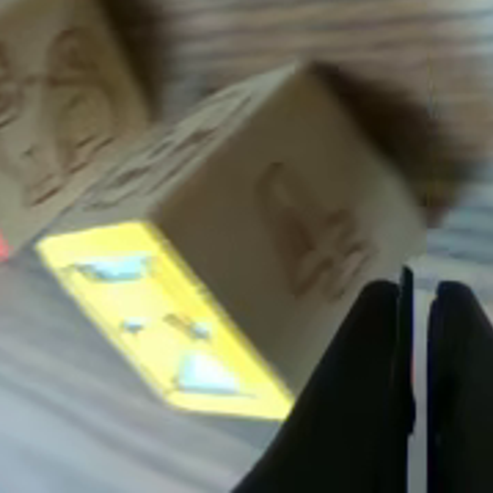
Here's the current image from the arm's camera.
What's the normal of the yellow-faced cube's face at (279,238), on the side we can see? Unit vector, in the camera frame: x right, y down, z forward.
x=0.55, y=-0.08, z=-0.83
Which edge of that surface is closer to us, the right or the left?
Left.
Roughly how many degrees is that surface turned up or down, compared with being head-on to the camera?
Up by 6 degrees.
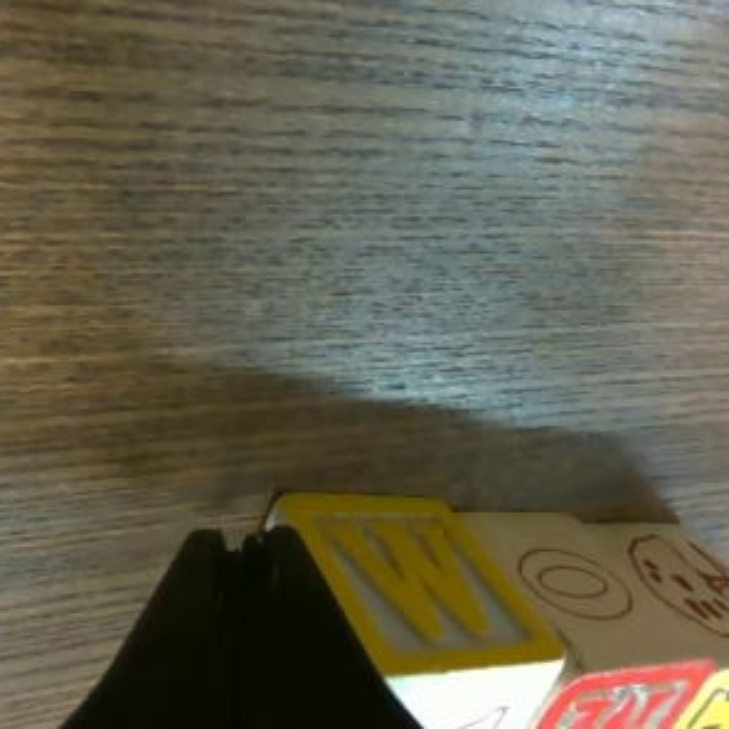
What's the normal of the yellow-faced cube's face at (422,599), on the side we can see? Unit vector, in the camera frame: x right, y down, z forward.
x=0.43, y=-0.75, z=-0.49
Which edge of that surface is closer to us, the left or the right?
Left.
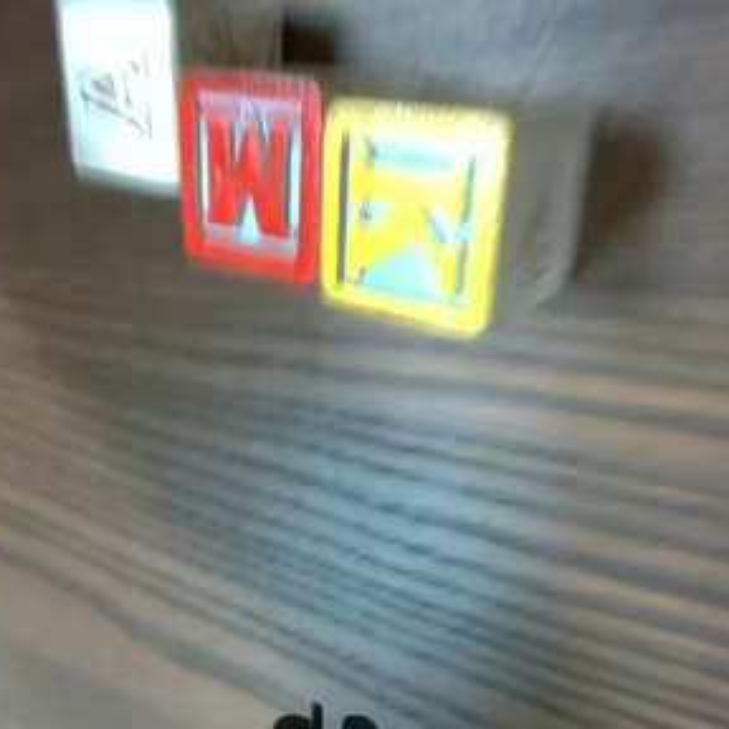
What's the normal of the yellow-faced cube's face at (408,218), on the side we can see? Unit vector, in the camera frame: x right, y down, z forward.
x=-0.55, y=0.30, z=-0.78
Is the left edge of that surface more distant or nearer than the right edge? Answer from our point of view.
More distant.
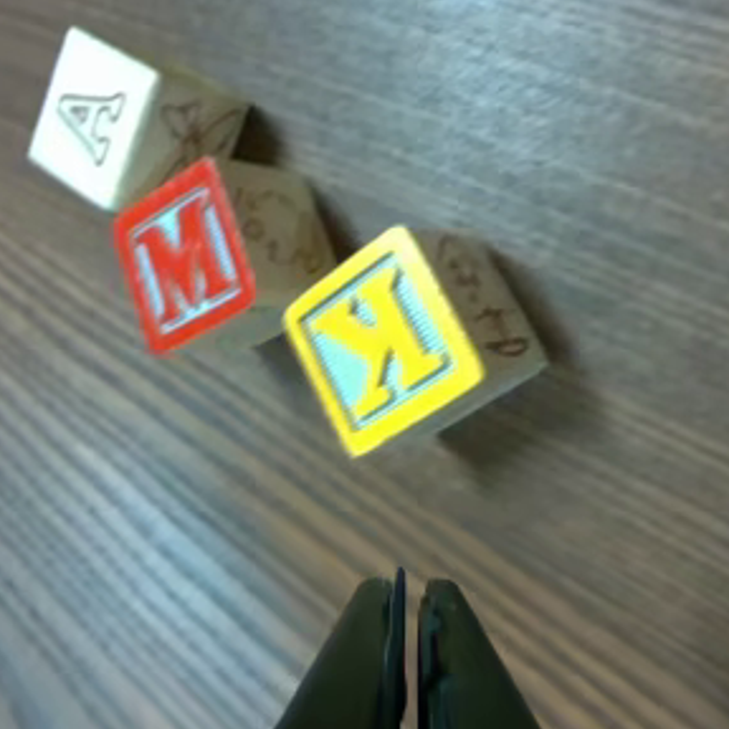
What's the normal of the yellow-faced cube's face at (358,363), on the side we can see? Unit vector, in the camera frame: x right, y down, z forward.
x=-0.53, y=0.07, z=-0.85
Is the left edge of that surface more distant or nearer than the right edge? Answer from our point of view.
More distant.
